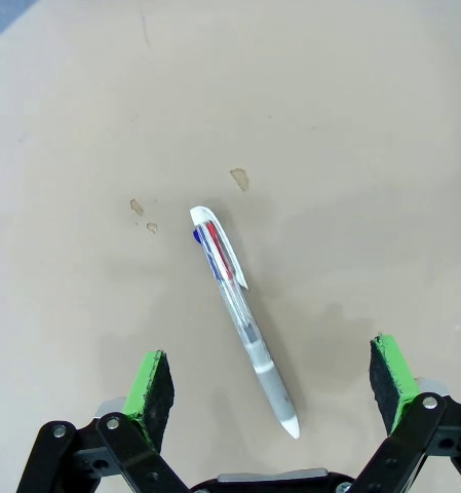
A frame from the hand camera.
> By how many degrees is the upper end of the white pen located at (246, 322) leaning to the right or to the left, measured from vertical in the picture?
22° left
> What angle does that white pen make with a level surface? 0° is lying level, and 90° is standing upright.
1°
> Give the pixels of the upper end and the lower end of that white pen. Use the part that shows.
(199, 205) and (295, 439)
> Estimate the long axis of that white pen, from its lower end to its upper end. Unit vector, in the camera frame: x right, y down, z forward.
x=-0.37, y=-0.93, z=-0.04
